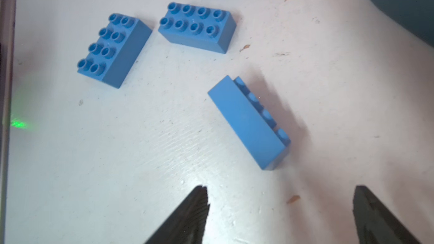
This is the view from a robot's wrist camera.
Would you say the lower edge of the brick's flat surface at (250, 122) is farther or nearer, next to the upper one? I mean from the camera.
Nearer.

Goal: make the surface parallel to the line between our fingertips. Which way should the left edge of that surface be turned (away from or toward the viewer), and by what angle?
Turn it 8° toward the viewer.

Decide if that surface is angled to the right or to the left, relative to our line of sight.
Left.

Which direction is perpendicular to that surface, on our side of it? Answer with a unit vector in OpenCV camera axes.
(-0.39, -0.20, -0.90)

